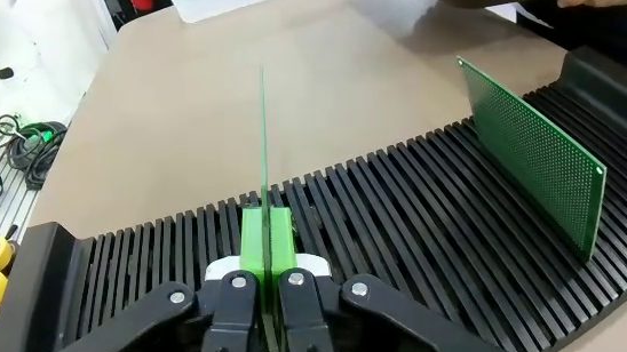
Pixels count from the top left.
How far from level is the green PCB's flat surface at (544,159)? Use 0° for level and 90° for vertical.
75 degrees.
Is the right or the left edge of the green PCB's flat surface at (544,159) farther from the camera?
The left edge.
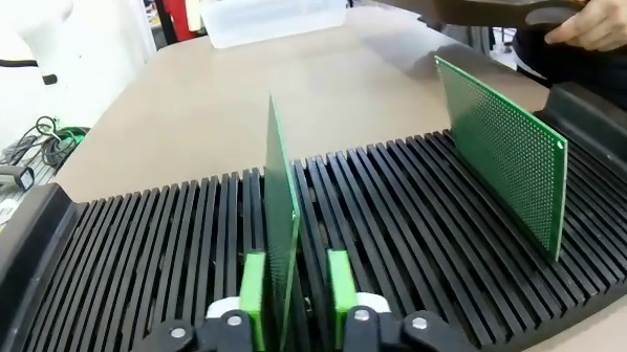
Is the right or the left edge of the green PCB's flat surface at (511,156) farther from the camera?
The left edge.
